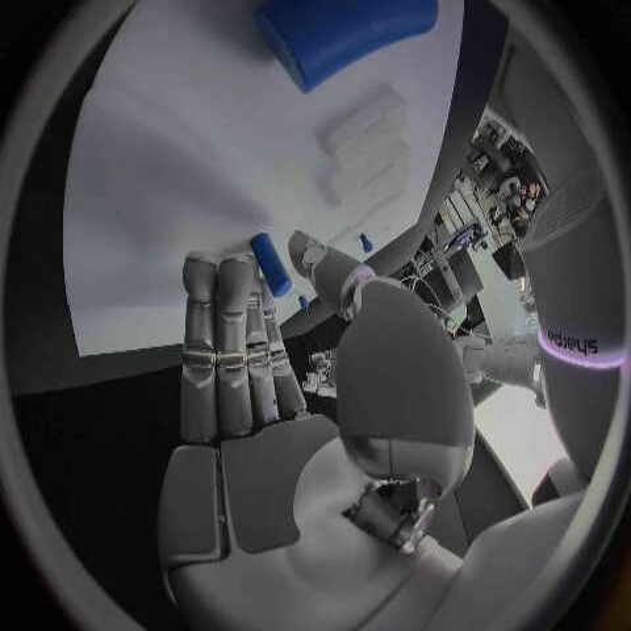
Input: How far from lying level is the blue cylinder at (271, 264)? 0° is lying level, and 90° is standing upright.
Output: 83°
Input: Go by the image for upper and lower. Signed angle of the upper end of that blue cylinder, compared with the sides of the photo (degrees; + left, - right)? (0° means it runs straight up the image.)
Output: 24
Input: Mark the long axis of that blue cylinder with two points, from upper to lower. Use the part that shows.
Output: (258, 235) and (284, 294)
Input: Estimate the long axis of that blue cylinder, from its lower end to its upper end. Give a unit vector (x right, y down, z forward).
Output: x=-0.50, y=-0.86, z=0.07
